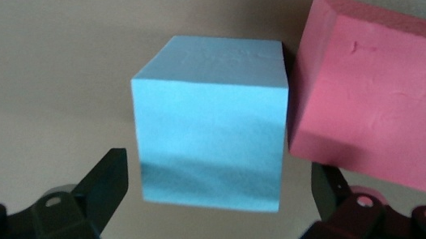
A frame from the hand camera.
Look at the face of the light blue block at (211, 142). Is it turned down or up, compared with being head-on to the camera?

Down.

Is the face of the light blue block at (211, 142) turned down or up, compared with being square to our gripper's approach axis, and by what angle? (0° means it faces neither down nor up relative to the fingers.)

Down by 12°.

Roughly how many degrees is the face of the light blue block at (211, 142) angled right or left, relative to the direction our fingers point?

Left by 3°.

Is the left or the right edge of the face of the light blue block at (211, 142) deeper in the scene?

Left.

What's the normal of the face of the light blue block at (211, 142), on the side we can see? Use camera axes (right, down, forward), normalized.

(-0.12, 0.50, -0.86)

